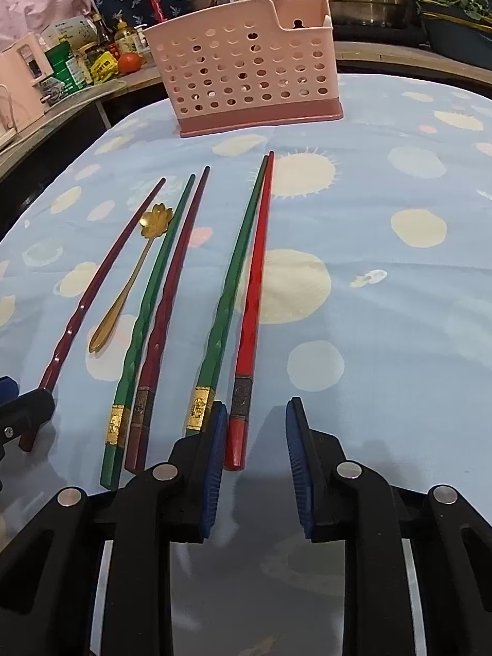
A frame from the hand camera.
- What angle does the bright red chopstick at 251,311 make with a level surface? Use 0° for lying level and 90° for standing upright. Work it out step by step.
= Ends: lower 234,471; upper 270,151
Axis, upper to lower (right, down, forward): [-0.10, 0.84, -0.53]
Up: [-0.22, -0.53, -0.82]
Result: 1°
